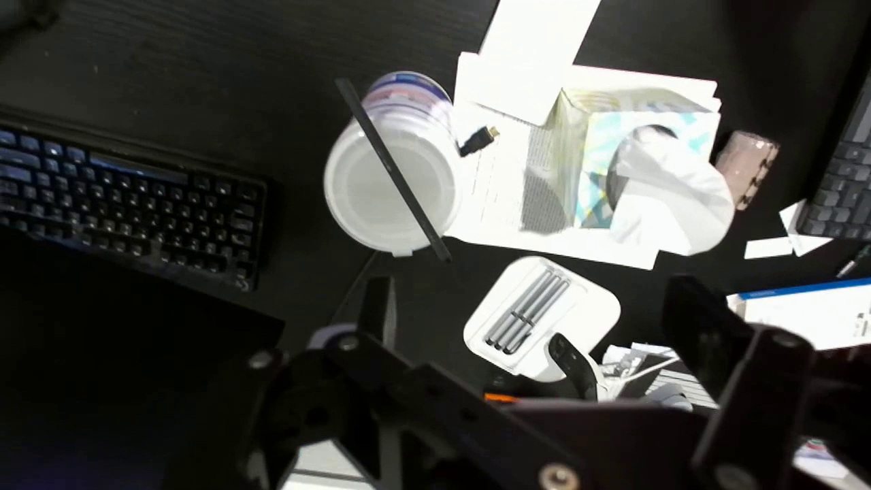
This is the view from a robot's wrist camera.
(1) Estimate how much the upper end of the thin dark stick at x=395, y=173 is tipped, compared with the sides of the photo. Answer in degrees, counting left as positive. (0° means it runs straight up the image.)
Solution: 31
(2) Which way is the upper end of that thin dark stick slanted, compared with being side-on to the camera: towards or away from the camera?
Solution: Towards.
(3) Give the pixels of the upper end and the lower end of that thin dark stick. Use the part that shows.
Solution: x=338, y=78 and x=447, y=262
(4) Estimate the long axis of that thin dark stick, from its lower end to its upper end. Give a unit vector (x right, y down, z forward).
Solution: x=-0.46, y=-0.78, z=-0.43
